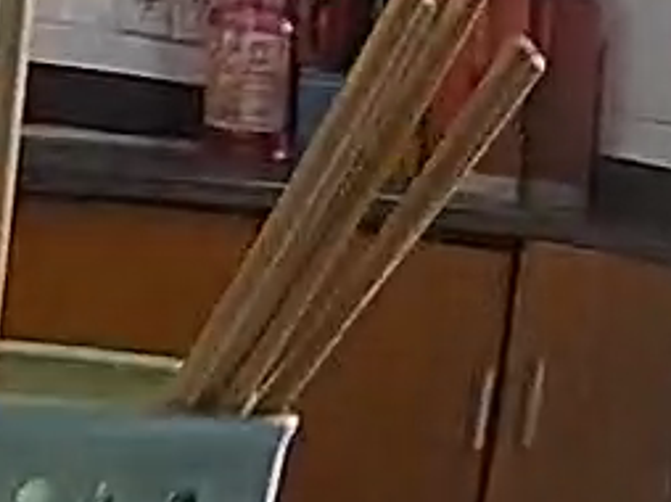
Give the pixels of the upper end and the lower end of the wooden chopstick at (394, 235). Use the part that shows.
(537, 51) and (242, 416)
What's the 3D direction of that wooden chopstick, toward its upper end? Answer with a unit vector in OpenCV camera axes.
[0.65, -0.75, -0.11]
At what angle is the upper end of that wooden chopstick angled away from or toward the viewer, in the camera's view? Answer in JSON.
{"direction": "toward", "degrees": 5}
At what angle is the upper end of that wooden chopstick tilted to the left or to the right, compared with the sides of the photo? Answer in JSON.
{"direction": "right", "degrees": 39}
